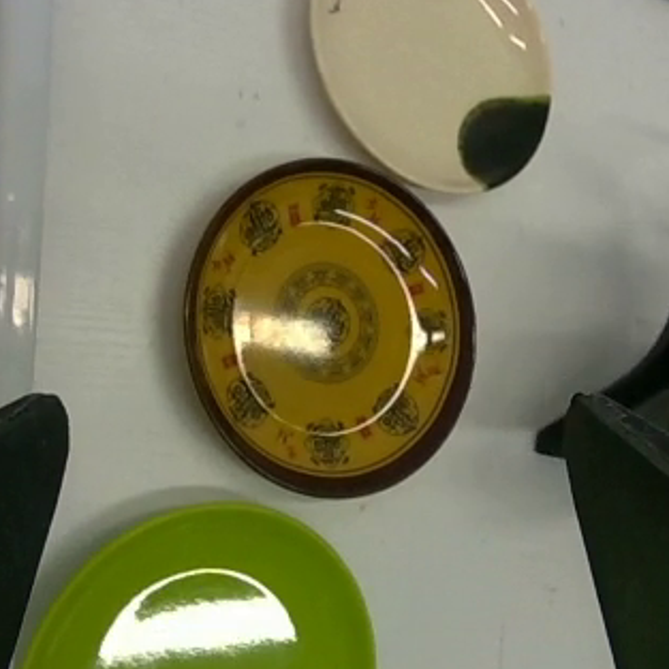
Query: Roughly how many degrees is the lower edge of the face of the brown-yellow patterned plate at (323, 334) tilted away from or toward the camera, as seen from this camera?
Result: Toward by 6°
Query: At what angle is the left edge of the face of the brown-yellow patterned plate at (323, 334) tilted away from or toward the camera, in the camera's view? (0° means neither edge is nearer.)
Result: Toward by 29°
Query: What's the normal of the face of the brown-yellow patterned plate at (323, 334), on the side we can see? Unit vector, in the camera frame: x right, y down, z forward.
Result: [0.50, -0.09, -0.86]
